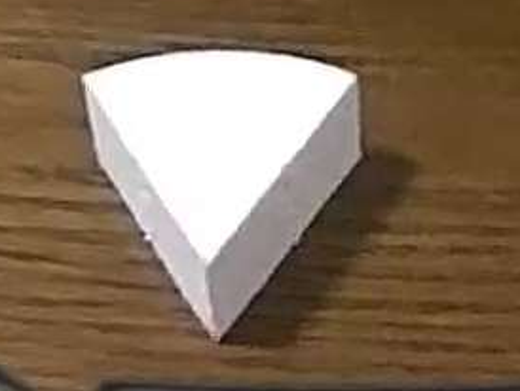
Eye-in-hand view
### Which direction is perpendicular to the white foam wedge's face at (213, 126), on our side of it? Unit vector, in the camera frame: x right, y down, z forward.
x=-0.07, y=-0.63, z=-0.78

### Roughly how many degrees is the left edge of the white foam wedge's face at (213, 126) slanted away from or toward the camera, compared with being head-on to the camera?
7 deg away

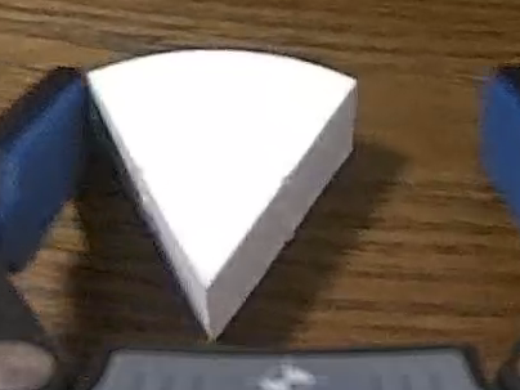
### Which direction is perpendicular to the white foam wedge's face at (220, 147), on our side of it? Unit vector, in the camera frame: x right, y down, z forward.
x=-0.02, y=-0.49, z=-0.87

